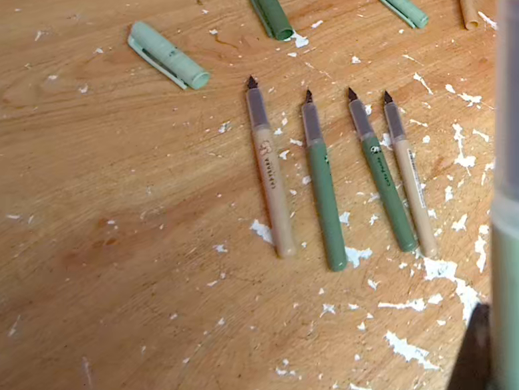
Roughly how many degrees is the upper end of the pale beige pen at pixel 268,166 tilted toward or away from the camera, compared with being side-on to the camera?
24 degrees away from the camera
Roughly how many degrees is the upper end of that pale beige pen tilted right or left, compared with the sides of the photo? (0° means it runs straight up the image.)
12 degrees left
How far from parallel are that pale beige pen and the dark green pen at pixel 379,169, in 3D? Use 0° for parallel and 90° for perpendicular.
4 degrees
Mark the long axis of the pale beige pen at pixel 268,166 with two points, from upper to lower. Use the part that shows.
249,77 and 288,256
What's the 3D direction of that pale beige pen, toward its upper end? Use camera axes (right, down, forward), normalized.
(-0.22, -0.91, 0.36)
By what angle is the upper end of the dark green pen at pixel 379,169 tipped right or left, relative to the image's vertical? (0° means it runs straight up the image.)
21 degrees left
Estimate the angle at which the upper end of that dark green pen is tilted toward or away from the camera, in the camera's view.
19 degrees away from the camera
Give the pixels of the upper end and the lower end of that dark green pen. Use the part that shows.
348,89 and 411,250
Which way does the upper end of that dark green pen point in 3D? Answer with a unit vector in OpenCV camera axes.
(-0.28, -0.89, 0.35)
